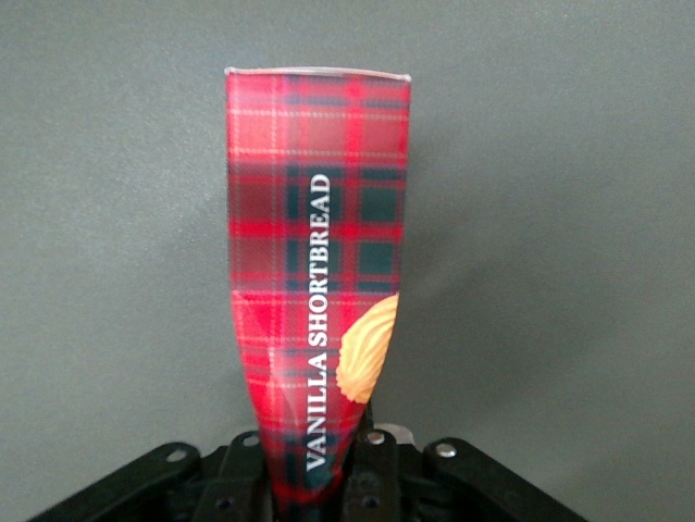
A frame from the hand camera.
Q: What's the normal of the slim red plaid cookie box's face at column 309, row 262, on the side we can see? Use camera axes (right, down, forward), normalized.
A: x=0.05, y=0.17, z=-0.98
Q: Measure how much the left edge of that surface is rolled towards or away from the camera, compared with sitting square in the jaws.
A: 3 degrees towards the camera.
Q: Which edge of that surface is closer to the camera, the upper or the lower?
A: The upper edge.
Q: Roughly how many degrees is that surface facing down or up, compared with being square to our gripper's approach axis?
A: 1 degree down.
